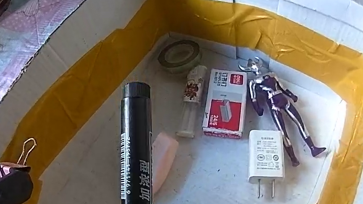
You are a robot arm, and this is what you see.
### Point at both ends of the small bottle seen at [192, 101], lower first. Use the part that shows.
[185, 137] and [198, 64]

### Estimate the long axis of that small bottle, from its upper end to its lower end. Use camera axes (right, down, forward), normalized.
x=-0.18, y=0.90, z=-0.39

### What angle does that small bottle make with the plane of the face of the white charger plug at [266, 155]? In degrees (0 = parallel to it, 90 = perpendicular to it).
8°

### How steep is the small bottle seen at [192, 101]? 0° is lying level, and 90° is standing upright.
5°

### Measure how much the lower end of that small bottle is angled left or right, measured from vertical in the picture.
left by 10°

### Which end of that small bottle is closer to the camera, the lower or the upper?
the lower end

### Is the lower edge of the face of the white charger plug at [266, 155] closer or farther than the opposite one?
closer

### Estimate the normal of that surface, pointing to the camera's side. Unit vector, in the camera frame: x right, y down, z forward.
x=-0.19, y=-0.53, z=-0.82

